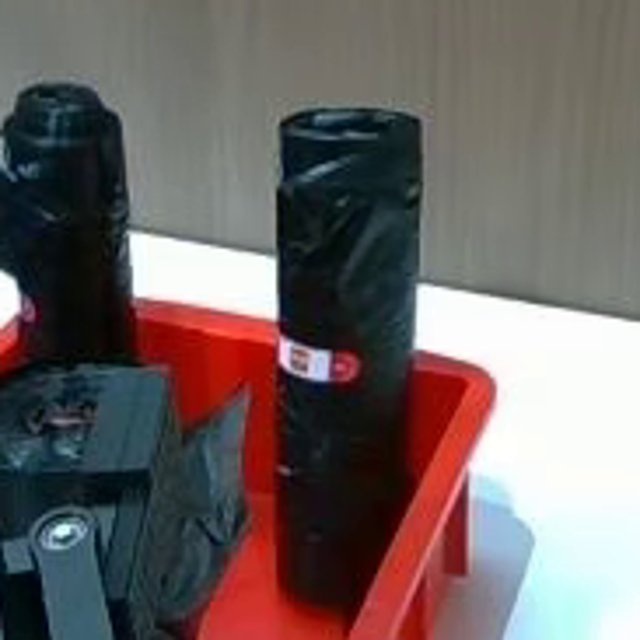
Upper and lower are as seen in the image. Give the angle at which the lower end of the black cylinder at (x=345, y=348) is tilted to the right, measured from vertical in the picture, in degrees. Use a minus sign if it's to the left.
-2
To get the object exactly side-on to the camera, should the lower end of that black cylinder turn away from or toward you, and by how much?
turn it toward me by 27 degrees
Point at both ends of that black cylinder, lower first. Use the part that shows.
(x=337, y=610) and (x=353, y=109)
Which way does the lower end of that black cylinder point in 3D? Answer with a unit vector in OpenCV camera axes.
x=-0.02, y=0.90, z=0.43
